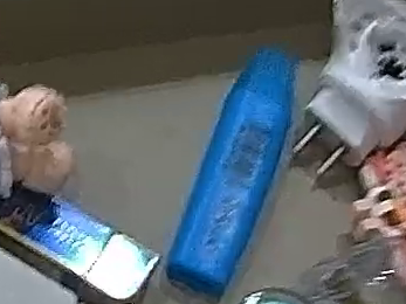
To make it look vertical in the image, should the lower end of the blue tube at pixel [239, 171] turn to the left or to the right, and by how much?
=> turn it 20 degrees to the right
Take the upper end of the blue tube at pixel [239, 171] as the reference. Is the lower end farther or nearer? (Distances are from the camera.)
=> nearer
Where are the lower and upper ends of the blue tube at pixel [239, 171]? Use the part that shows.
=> [192, 289] and [279, 50]
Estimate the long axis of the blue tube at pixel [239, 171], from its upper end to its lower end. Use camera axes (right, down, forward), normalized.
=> x=-0.32, y=0.75, z=-0.58
